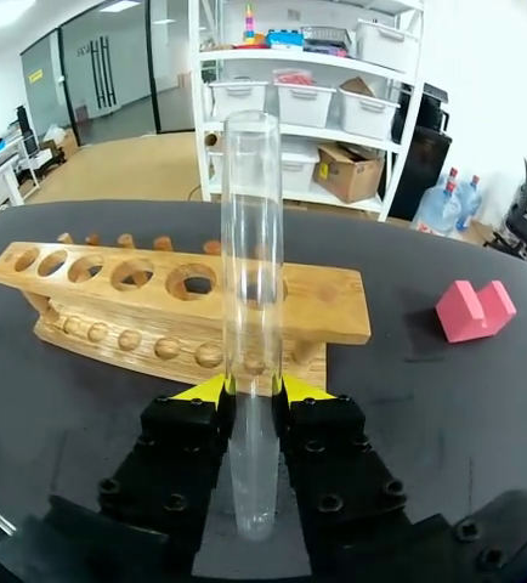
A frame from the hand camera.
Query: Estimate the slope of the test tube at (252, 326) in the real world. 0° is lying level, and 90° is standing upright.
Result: 36°
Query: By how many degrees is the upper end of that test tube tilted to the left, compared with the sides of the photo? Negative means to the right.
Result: 0
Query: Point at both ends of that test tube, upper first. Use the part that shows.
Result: (254, 109) and (255, 538)
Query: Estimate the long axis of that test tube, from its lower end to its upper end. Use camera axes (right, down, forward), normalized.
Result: (0.00, -1.00, 0.03)
